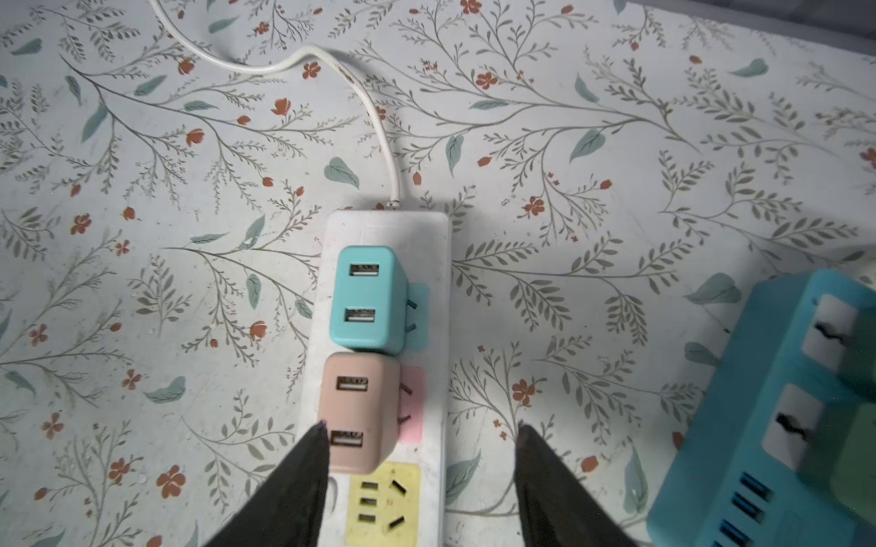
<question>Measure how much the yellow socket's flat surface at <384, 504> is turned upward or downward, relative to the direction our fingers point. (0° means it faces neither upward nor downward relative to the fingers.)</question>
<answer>Upward by 43°</answer>
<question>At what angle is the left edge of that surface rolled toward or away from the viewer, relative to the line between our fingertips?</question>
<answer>Away from the viewer by 5°</answer>
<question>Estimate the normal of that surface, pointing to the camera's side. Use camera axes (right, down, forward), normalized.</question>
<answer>x=-0.03, y=-0.25, z=-0.97</answer>
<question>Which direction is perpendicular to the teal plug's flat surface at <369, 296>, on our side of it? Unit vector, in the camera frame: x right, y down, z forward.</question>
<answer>x=-0.05, y=-0.28, z=-0.96</answer>
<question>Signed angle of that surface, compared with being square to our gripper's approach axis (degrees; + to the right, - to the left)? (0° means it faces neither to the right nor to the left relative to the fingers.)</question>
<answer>-8</answer>
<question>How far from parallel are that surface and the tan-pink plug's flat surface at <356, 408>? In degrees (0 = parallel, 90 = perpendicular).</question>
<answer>2°</answer>
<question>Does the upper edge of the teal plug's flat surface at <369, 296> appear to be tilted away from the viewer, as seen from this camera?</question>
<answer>Yes</answer>
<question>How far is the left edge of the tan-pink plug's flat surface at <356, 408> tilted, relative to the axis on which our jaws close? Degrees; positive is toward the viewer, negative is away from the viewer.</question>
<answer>-4</answer>
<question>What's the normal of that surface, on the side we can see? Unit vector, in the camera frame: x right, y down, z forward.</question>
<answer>x=-0.02, y=-0.28, z=-0.96</answer>
